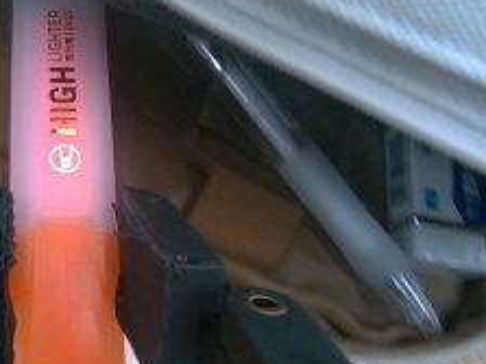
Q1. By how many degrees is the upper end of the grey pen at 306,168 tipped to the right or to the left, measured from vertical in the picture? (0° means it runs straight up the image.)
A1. To the left by 38 deg.

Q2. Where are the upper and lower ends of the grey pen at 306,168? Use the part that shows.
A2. 198,31 and 436,334

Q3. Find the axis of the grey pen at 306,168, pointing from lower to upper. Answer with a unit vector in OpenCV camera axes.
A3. [-0.56, -0.83, 0.01]

